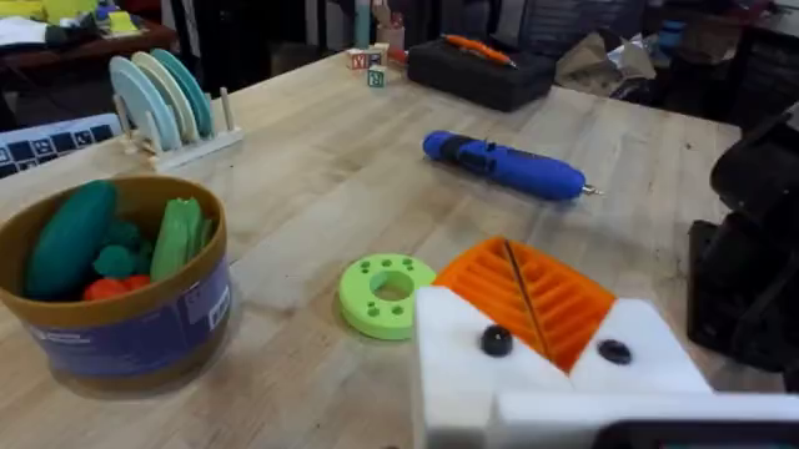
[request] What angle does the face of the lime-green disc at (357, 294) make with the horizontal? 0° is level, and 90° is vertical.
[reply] 0 deg
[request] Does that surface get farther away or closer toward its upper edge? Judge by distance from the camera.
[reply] farther away
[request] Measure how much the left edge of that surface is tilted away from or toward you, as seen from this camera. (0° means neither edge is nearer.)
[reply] 1 deg toward
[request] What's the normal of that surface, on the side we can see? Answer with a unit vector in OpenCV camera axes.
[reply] [0.08, -0.80, -0.59]
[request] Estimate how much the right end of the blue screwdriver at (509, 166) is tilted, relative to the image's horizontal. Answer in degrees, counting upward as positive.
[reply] -18
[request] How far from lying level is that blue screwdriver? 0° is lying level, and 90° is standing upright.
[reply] 0 deg
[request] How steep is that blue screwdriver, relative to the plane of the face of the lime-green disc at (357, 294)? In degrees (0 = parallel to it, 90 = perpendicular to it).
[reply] 1 deg
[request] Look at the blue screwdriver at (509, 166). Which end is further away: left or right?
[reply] left
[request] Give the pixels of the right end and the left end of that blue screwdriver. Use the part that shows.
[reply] (599, 196) and (425, 139)
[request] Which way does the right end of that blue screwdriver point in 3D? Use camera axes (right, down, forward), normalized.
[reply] [0.84, 0.36, -0.40]
